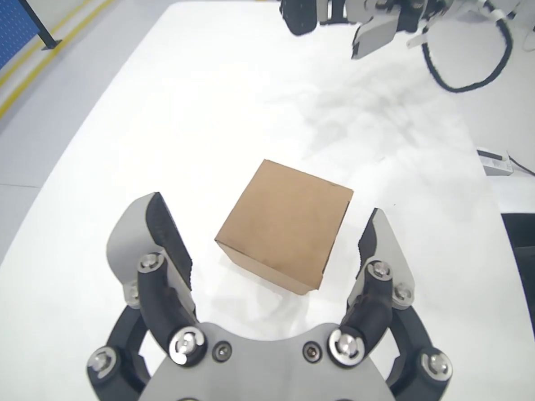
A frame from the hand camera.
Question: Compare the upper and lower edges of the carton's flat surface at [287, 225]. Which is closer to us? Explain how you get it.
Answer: Normal (right, down, forward): [-0.07, -0.43, -0.90]
Result: lower

